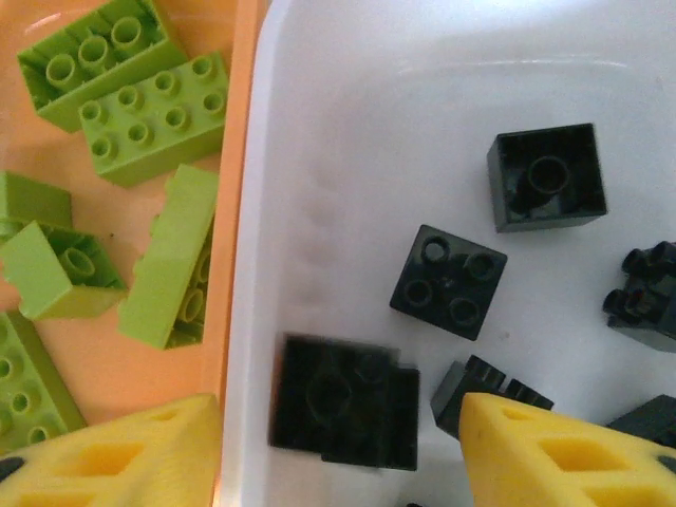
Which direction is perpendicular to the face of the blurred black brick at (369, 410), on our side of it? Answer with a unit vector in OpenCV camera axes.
[-0.12, -0.11, -0.99]
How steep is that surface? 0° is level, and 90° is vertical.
1°
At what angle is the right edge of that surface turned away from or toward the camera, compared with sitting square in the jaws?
7° toward
